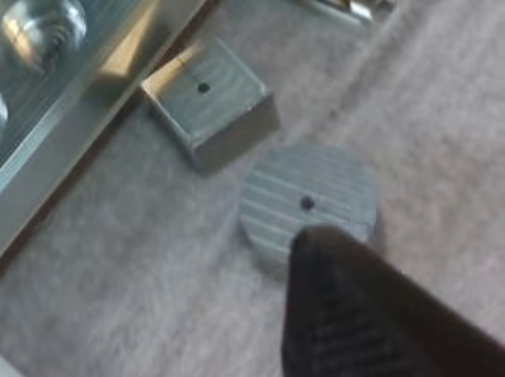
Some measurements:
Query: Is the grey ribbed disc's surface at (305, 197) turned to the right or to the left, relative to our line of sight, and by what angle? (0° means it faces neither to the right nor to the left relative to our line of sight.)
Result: 9 deg left
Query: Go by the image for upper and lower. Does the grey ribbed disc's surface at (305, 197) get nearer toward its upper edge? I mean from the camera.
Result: no
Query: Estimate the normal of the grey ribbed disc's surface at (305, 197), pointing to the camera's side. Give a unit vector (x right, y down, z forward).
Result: (-0.18, -0.39, -0.90)
